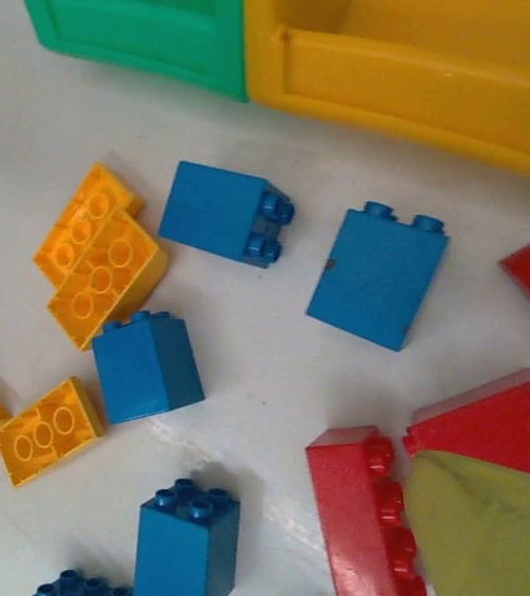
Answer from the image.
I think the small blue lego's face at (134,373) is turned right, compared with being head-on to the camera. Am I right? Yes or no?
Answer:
no
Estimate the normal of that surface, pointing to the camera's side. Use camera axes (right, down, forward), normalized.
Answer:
x=-0.32, y=-0.04, z=-0.95
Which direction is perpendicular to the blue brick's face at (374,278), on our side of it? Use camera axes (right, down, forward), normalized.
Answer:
x=-0.32, y=-0.04, z=-0.95
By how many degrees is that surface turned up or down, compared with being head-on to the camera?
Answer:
4 degrees up
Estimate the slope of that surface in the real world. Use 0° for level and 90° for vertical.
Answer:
0 degrees
